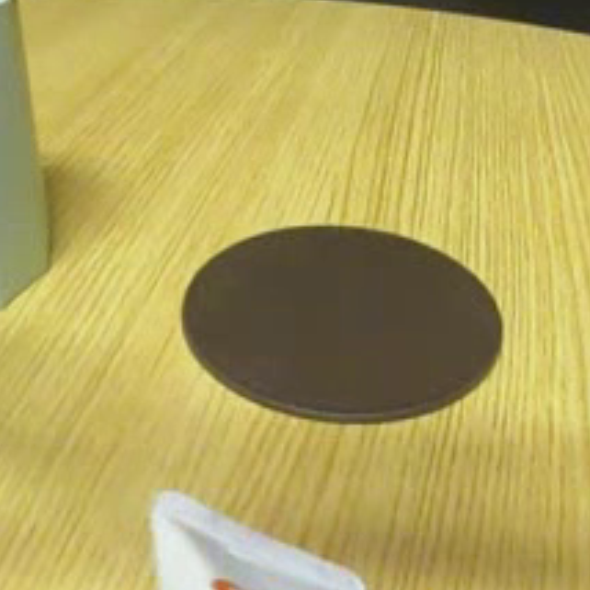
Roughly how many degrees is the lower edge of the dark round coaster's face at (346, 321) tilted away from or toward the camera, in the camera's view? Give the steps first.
Normal (right, down, forward): (0.04, -0.78, -0.63)
Result: toward the camera by 49 deg
